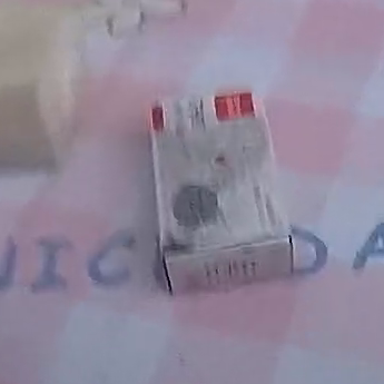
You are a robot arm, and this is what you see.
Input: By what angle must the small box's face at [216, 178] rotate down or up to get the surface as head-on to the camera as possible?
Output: Turn it 42 deg down.
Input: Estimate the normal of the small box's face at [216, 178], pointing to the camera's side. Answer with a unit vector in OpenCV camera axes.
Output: (-0.15, -0.65, -0.75)
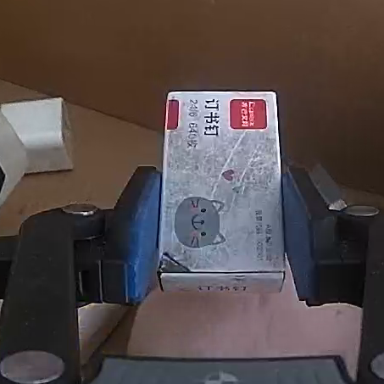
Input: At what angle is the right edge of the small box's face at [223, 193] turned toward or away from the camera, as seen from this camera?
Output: 1 deg toward the camera.
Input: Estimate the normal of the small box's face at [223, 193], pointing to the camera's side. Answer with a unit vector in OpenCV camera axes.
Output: (-0.06, -0.52, -0.85)
